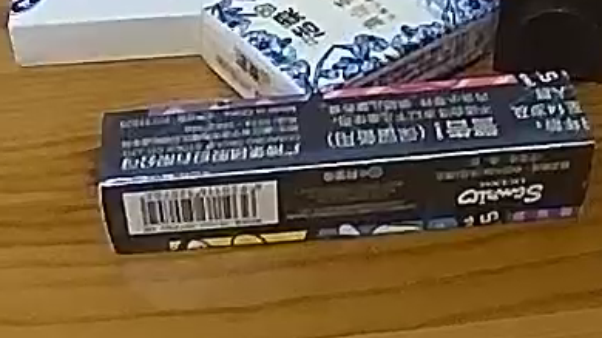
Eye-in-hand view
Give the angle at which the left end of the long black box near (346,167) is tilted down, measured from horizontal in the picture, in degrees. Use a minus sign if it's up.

5

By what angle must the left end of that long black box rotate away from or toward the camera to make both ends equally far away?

turn it 6 degrees away from the camera

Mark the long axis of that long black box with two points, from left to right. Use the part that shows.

(97,189) and (594,144)

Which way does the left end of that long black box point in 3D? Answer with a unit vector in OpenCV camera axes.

x=-0.99, y=0.09, z=-0.05

